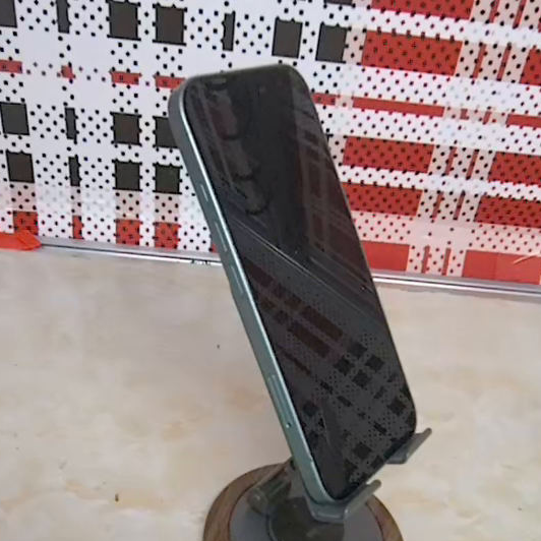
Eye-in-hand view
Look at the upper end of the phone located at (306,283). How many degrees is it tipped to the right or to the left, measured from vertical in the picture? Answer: 19 degrees to the left.
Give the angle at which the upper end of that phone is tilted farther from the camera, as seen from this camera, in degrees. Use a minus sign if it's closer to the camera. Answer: -4
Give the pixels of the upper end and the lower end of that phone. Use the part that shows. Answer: (230,60) and (376,489)
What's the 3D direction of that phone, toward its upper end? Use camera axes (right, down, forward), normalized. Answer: (-0.36, -0.93, -0.03)
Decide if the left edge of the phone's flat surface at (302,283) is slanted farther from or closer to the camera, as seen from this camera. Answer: Closer to the camera.
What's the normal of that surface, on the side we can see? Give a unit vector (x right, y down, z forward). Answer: (0.70, -0.25, -0.67)
